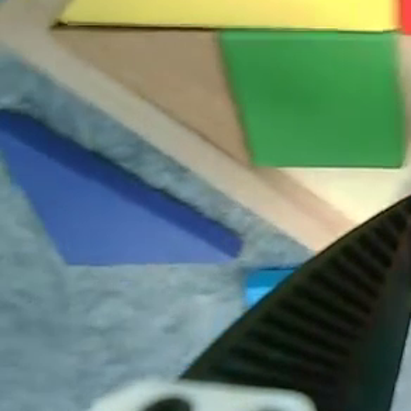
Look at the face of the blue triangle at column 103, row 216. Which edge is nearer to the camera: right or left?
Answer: right
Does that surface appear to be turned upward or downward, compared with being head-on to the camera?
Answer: down
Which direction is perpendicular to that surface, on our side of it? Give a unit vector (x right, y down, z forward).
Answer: (-0.31, 0.64, -0.70)
